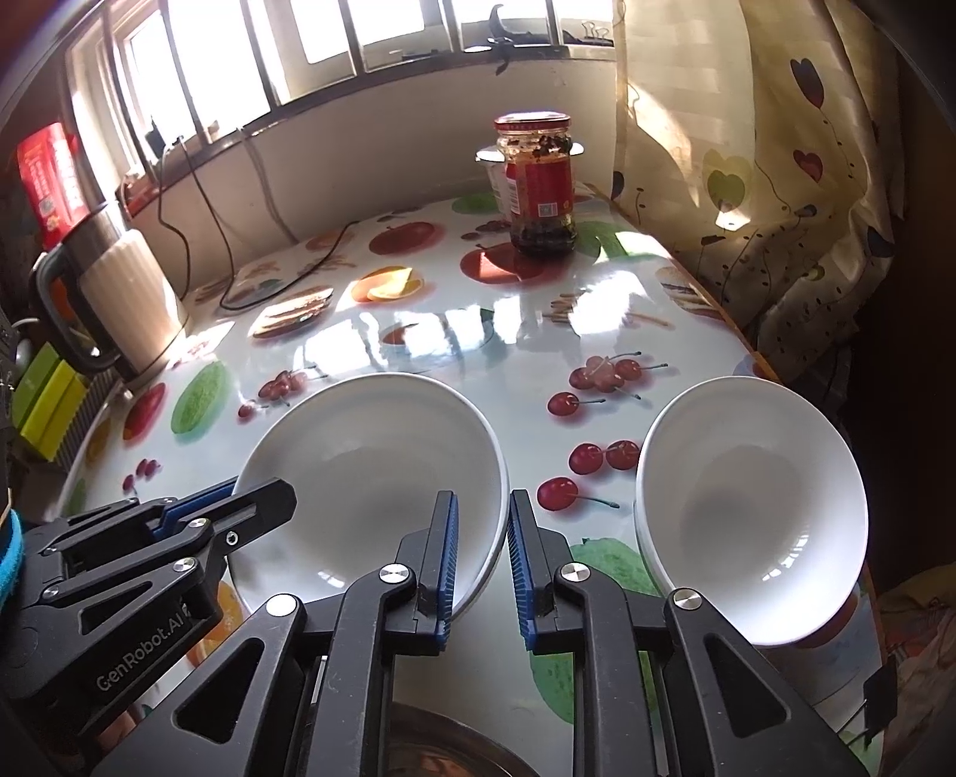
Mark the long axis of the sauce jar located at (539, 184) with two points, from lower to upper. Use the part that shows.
(541, 257) and (534, 111)

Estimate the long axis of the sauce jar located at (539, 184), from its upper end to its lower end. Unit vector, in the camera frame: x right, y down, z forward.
[0.11, 0.66, 0.74]

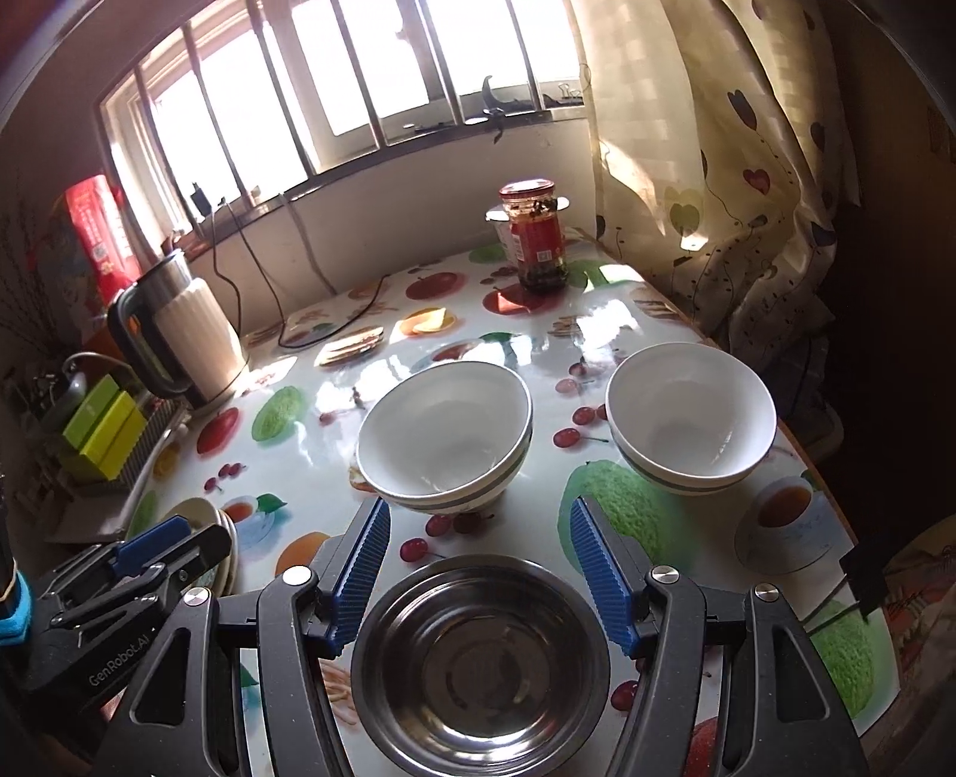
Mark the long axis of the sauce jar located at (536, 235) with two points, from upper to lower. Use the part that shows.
(525, 180) and (546, 292)

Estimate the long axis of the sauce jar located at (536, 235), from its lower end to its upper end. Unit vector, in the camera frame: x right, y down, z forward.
[-0.23, -0.73, -0.64]

